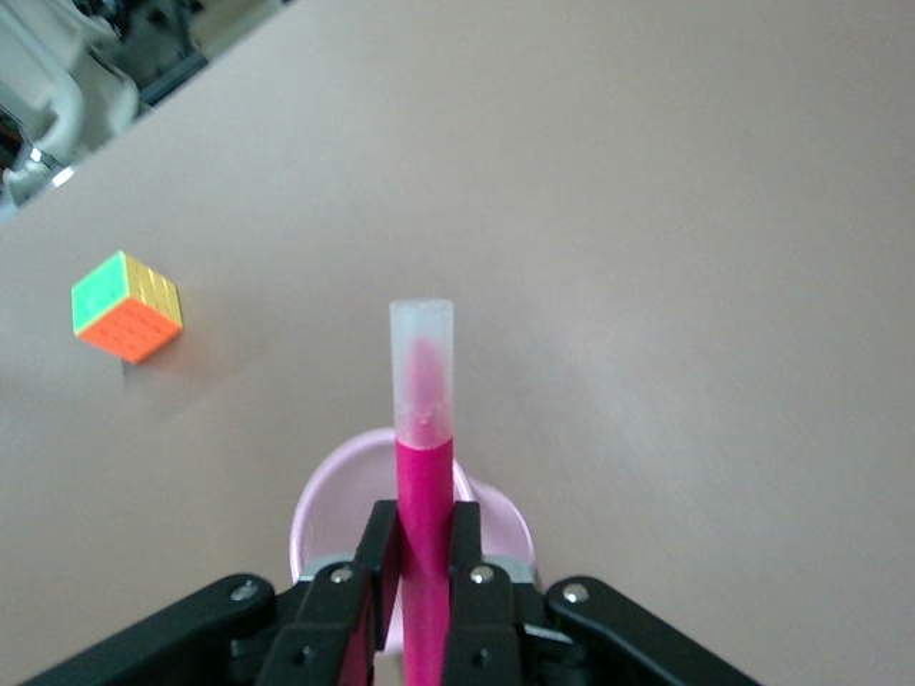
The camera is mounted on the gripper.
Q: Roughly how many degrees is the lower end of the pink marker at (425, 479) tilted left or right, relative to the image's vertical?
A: right by 1 degree
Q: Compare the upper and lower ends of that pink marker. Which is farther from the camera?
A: lower
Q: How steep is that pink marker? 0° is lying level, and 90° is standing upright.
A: 37 degrees
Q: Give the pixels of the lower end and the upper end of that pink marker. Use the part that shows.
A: (427, 685) and (423, 299)
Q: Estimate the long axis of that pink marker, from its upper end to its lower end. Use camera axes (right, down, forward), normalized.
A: x=0.00, y=0.97, z=0.24
